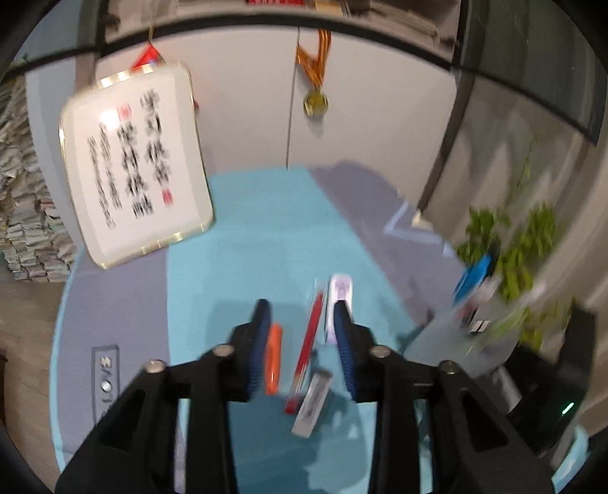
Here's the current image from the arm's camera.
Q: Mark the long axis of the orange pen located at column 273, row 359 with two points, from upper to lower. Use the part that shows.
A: column 276, row 323 and column 271, row 395
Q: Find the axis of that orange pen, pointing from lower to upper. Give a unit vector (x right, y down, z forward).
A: [0.02, -0.71, 0.71]
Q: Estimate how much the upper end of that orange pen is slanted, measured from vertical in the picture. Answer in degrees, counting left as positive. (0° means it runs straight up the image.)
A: -4
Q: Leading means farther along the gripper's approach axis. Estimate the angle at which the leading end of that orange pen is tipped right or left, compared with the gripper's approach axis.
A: Right by 1°
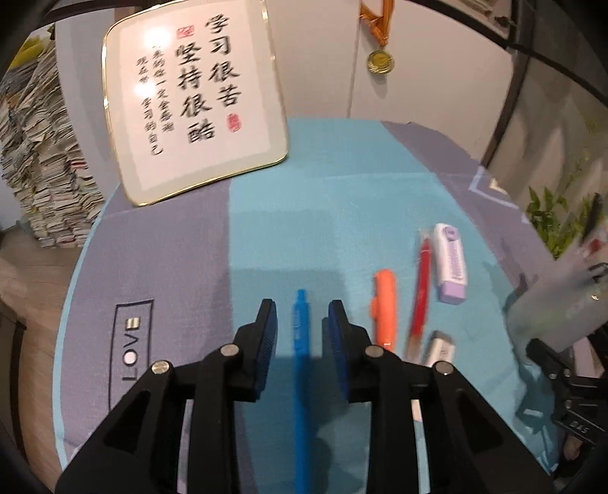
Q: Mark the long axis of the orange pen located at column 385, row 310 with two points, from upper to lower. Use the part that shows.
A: column 384, row 269 and column 384, row 351
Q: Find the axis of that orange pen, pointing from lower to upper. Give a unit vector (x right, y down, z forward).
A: [0.15, -0.79, 0.59]
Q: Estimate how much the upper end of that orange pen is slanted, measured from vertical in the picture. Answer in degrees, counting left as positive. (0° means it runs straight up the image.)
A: 0
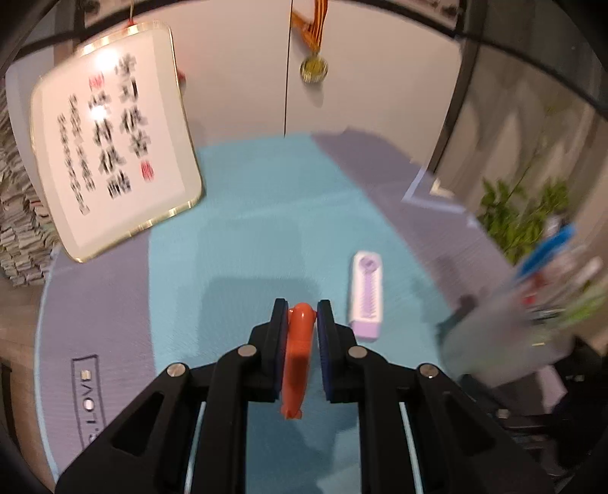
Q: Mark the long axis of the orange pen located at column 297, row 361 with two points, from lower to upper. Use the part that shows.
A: column 291, row 419 and column 304, row 302
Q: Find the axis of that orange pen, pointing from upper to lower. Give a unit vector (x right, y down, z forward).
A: [-0.10, 0.95, -0.31]
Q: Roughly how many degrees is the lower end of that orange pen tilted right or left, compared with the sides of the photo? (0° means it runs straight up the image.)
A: Left by 6°
